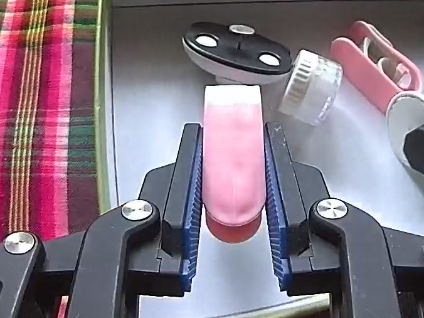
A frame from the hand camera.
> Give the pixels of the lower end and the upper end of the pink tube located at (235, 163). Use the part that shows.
(236, 242) and (233, 84)
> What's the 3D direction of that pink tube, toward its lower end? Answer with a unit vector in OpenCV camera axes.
(-0.01, 0.94, -0.33)
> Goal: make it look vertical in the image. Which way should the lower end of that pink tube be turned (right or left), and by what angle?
turn it left by 1°
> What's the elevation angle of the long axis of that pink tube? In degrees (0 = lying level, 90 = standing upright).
2°
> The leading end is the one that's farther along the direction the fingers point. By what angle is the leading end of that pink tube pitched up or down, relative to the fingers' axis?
up by 37°
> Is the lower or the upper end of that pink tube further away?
upper
